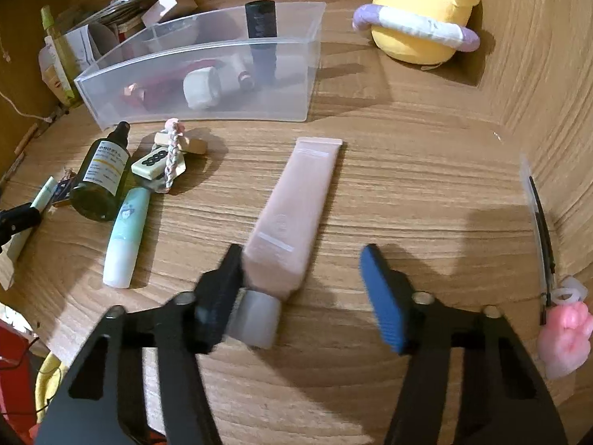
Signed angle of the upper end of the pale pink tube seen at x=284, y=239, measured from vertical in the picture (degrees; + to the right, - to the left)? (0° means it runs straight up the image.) 19
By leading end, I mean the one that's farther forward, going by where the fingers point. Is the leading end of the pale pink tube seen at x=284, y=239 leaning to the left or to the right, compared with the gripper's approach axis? Right.
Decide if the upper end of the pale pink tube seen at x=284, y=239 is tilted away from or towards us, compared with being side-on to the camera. Away.
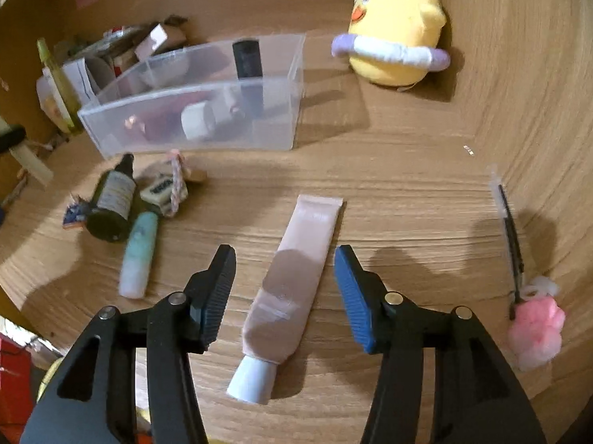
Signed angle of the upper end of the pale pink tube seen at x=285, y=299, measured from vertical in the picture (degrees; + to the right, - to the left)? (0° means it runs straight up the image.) 20
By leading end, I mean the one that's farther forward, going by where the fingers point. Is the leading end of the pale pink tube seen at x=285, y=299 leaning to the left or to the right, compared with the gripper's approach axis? Right.
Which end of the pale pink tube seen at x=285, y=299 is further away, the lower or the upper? Upper.
